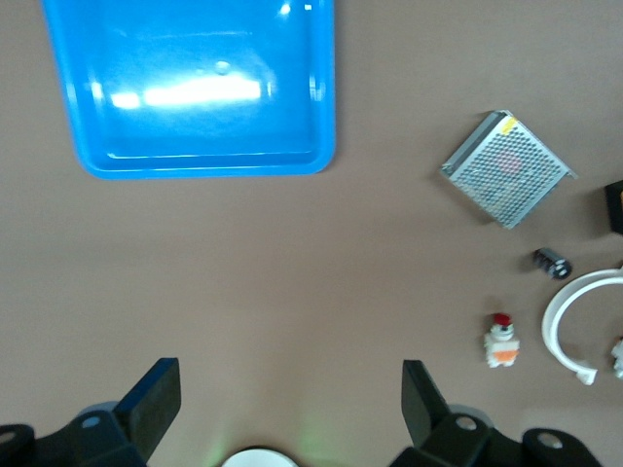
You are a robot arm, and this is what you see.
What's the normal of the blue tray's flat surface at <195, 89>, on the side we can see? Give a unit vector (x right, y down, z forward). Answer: [-0.04, 0.31, -0.95]
